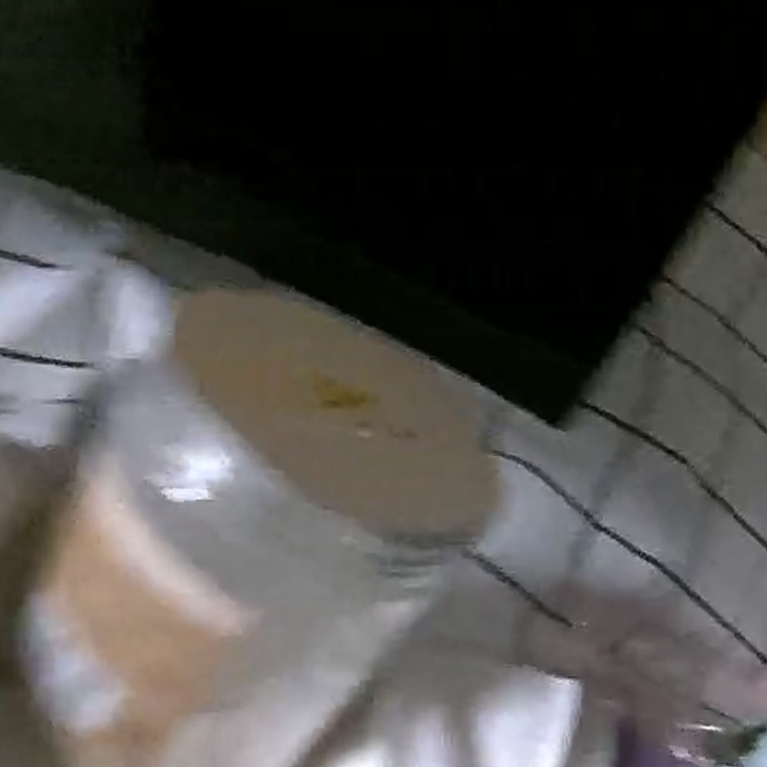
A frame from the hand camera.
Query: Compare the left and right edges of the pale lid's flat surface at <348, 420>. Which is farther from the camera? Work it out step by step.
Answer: Normal (right, down, forward): (0.52, -0.72, -0.46)
Result: right
